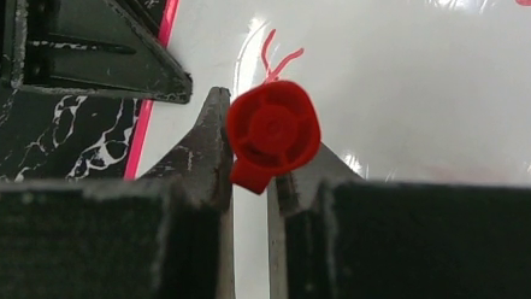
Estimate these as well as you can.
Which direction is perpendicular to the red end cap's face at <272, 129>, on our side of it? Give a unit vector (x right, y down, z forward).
[0.01, 0.44, -0.90]
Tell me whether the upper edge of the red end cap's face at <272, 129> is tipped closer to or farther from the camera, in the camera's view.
closer to the camera
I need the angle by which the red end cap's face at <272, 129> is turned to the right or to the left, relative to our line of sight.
to the right by 1 degree
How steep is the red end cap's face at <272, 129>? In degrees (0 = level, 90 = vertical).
47 degrees
